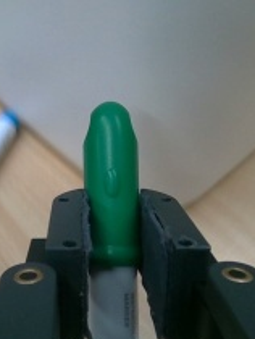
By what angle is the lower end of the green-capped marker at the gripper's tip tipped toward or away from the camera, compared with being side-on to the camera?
11° toward
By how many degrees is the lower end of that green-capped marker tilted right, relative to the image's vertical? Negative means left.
0
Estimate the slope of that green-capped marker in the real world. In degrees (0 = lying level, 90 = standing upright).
27°
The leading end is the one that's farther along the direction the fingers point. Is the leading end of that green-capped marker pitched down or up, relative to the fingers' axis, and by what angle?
63° up
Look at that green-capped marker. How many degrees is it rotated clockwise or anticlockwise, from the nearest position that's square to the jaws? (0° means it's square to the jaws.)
0°
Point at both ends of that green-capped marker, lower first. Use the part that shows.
(113, 265) and (112, 102)
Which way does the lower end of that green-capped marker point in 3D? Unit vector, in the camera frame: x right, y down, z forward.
x=0.01, y=0.97, z=-0.22
